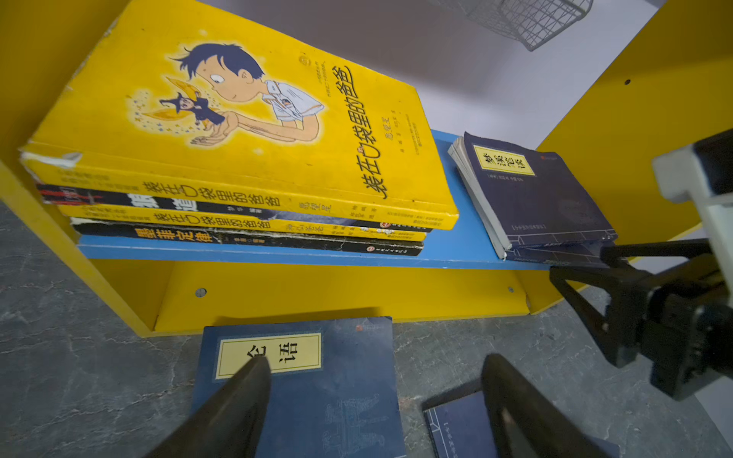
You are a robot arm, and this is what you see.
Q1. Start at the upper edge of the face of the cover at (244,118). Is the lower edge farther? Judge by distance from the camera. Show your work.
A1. Normal (right, down, forward): [0.34, -0.48, -0.81]
Result: no

